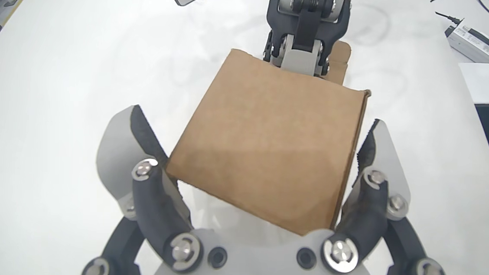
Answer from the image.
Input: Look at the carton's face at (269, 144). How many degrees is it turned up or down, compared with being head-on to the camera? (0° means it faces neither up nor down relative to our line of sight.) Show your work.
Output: Normal (right, down, forward): [-0.11, -0.35, -0.93]
Result: 18 degrees up
